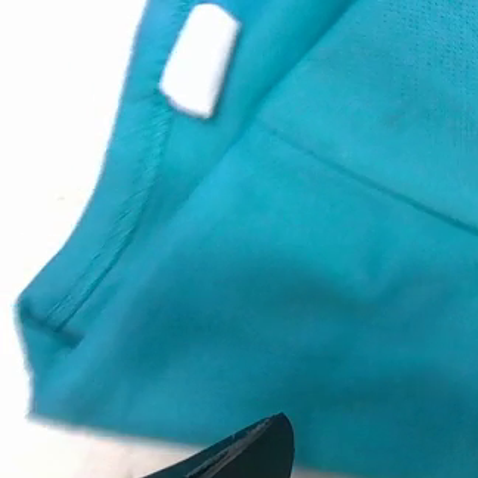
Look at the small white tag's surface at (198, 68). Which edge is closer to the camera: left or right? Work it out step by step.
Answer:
Normal (right, down, forward): [-0.21, -0.08, -0.97]
Result: the right edge
